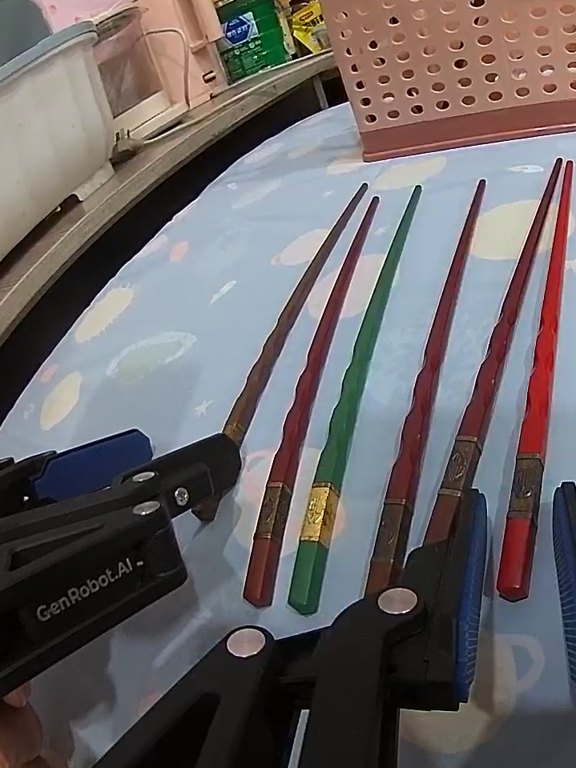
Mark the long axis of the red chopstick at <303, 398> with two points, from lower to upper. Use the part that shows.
<255, 606> and <376, 196>
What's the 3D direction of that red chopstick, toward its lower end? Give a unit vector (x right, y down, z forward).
(-0.26, 0.73, -0.64)
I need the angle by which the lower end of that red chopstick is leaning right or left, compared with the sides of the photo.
left by 16°
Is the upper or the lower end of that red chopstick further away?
upper
